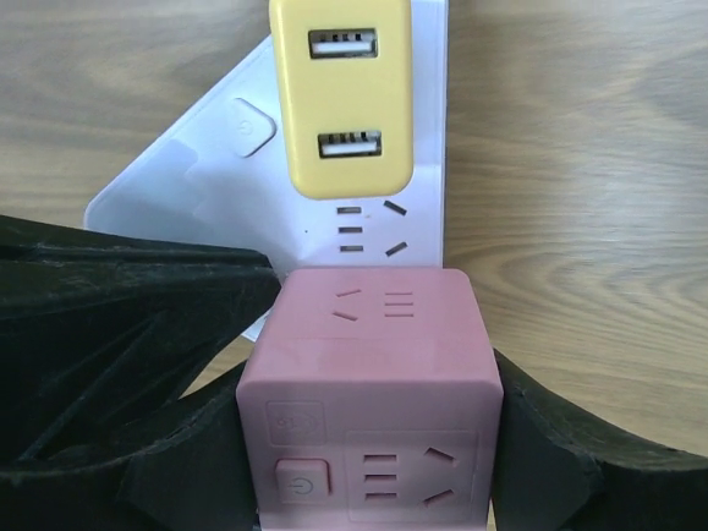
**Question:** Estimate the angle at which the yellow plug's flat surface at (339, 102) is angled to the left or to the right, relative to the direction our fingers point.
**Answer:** 0°.

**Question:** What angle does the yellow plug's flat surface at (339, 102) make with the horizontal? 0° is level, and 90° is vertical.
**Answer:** 12°.

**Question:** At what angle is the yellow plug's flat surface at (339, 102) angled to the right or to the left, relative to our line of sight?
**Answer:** Left by 6°.

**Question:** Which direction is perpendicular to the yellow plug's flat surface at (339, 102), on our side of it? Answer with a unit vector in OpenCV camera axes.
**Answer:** x=-0.07, y=0.42, z=-0.91

